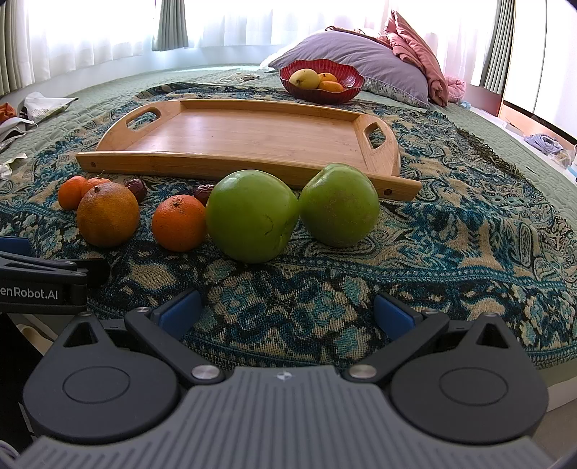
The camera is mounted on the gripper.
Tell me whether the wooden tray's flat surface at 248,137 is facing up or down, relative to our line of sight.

up

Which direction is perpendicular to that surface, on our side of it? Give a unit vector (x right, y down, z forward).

x=0.08, y=-0.77, z=-0.64

